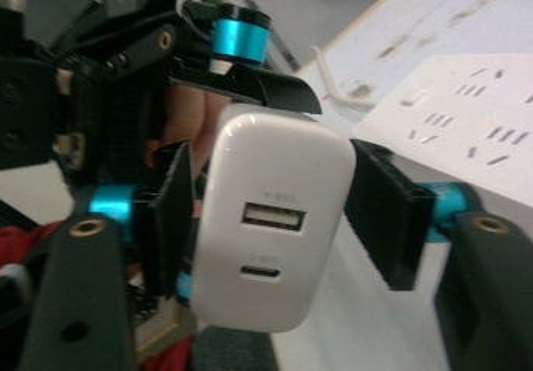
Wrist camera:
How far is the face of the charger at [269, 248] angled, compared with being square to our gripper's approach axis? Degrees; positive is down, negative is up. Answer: -1
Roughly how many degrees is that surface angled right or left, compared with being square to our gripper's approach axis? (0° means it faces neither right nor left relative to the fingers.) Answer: 1 deg right.
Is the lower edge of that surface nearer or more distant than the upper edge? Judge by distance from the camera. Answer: More distant.
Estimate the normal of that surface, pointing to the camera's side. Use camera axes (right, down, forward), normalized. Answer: [0.10, 0.30, -0.95]
